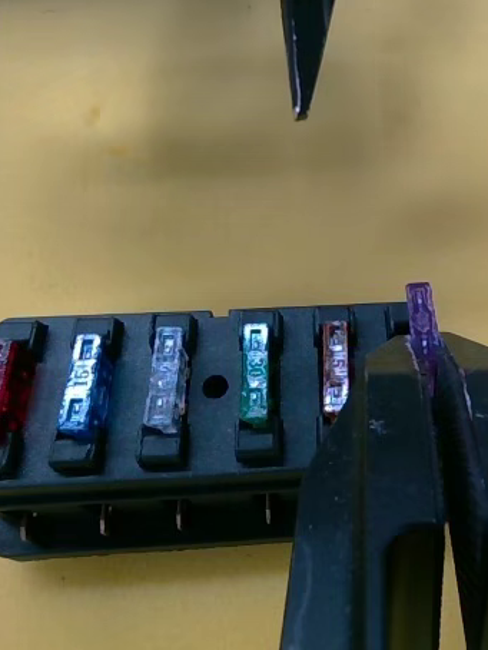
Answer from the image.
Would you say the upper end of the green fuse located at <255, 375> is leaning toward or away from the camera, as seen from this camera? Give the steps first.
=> Ends: upper <256, 324>; lower <254, 427>
Axis, lower to upper (right, down, forward): [0.02, -0.87, 0.49]
Result: Away
